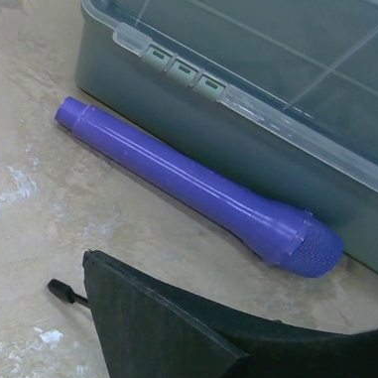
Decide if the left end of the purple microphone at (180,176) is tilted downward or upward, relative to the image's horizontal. Up.
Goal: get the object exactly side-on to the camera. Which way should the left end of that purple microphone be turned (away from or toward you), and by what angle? Turn it away from me by 4°.
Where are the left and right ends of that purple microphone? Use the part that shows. (60,106) and (334,265)
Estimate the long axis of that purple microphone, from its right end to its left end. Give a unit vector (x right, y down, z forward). (-0.84, -0.54, -0.09)
